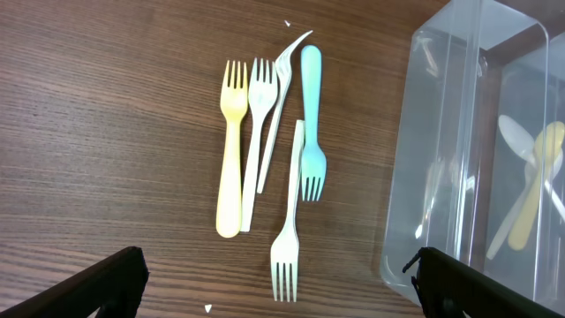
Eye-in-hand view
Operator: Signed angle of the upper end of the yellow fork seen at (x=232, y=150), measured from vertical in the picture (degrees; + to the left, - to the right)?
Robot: -3
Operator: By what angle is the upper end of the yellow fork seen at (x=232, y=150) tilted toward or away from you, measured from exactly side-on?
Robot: away from me by 10°
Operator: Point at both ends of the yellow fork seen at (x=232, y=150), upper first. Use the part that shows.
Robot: (x=236, y=61) and (x=228, y=237)
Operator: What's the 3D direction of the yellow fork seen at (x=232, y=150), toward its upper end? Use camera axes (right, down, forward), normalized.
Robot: [0.03, -0.99, 0.14]
